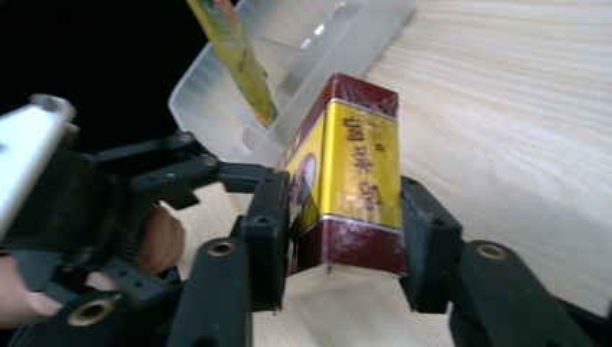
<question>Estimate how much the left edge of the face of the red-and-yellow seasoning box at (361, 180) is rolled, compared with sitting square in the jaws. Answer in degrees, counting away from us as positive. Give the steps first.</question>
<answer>Normal (right, down, forward): [0.29, -0.37, -0.88]
Line between the fingertips: [1.00, 0.01, 0.01]
Result: -16</answer>
